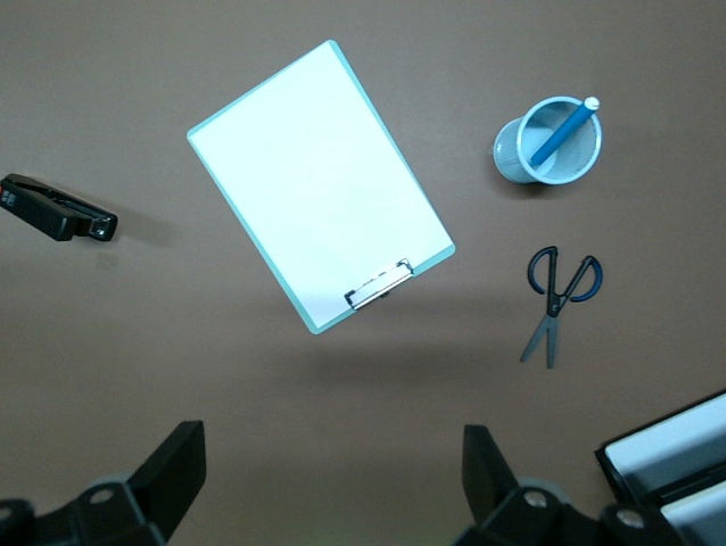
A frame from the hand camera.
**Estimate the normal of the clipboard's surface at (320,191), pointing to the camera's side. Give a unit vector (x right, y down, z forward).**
x=-0.03, y=0.12, z=-0.99

